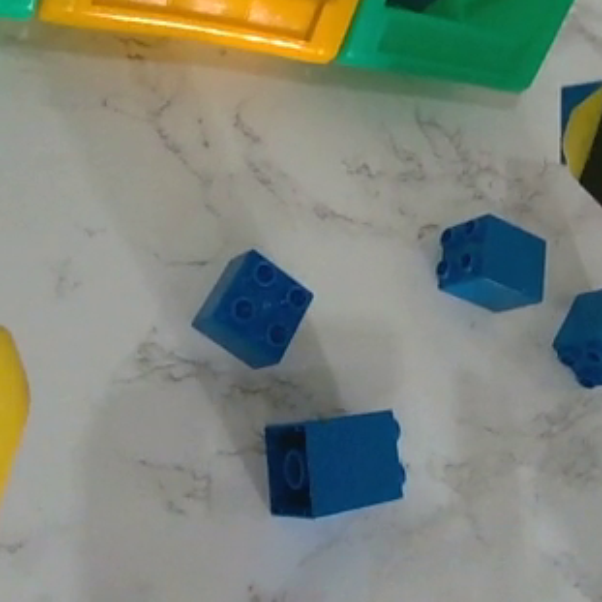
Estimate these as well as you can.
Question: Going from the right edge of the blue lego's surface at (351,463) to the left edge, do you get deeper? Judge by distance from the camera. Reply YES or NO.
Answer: NO

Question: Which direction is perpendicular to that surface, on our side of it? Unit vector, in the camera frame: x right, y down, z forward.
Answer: [0.50, -0.15, -0.86]

